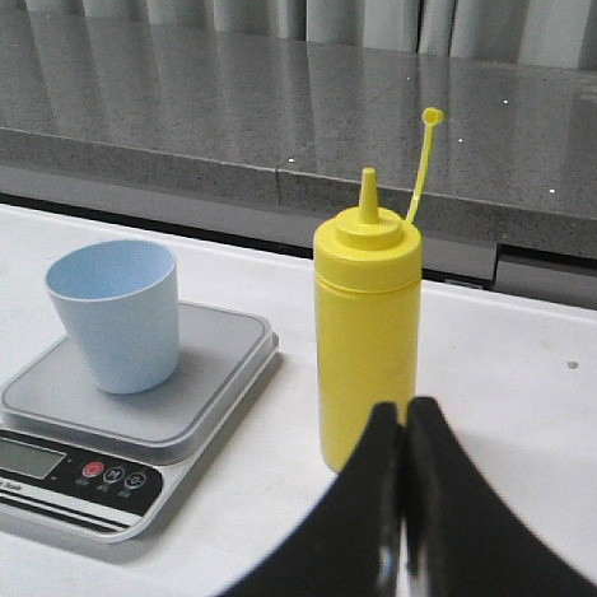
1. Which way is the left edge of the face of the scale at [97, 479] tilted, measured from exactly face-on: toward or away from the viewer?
away from the viewer
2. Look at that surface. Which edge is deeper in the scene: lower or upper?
the upper edge
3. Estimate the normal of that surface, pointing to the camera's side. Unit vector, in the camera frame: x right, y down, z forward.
x=-0.09, y=-0.80, z=-0.60
